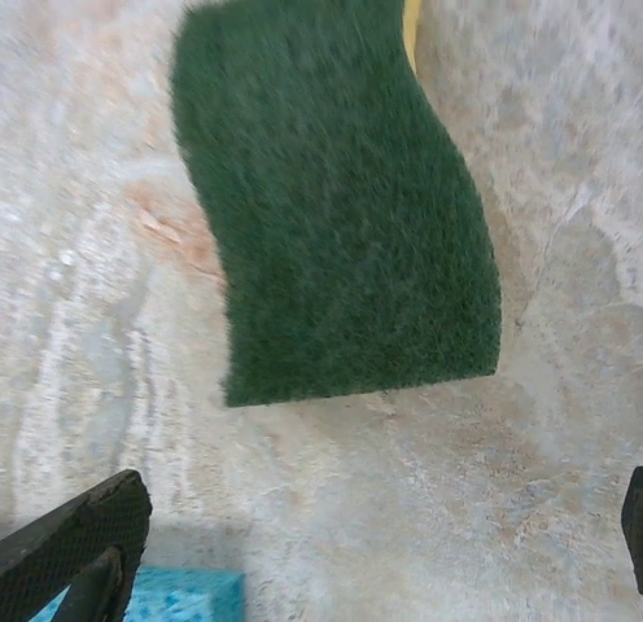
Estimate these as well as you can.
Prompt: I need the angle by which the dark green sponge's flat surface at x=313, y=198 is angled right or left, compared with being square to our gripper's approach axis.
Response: 19° left

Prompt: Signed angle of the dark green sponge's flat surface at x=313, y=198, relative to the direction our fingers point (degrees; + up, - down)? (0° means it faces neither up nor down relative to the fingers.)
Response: 32

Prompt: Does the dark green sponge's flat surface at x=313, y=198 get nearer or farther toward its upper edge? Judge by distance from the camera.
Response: Farther

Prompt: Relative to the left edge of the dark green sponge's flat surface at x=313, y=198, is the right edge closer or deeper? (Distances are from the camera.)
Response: Closer

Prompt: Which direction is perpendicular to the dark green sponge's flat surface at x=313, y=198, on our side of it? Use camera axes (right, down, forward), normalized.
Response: (-0.39, -0.10, -0.92)

